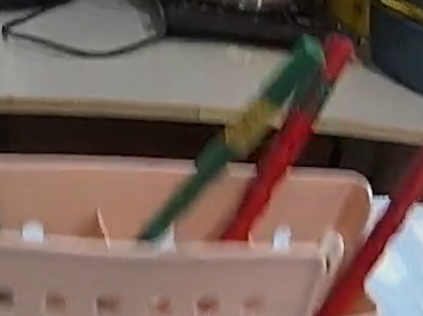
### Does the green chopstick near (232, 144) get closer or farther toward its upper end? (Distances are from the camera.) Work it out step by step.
Ends: upper (321, 46); lower (141, 242)
Axis, lower to upper (right, down, forward): x=0.58, y=-0.63, z=-0.51
Result: closer

